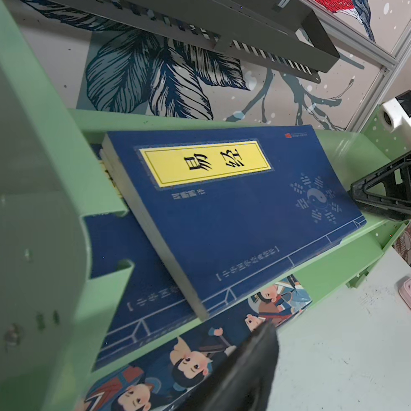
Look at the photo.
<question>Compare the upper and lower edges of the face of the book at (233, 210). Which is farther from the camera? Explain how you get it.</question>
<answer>Normal (right, down, forward): [0.33, -0.55, -0.76]
Result: upper</answer>
